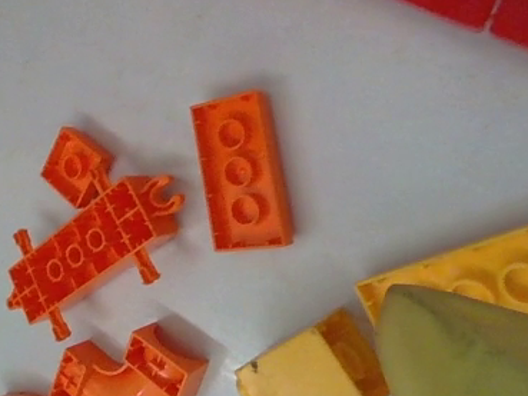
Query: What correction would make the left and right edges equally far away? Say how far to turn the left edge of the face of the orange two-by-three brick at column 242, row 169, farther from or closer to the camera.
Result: turn it closer to the camera by 25 degrees
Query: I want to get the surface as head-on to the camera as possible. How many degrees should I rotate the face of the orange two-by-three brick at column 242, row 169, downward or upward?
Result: turn it up by 2 degrees
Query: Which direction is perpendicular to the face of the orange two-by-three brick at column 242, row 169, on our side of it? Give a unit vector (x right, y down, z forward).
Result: [-0.39, 0.08, -0.92]
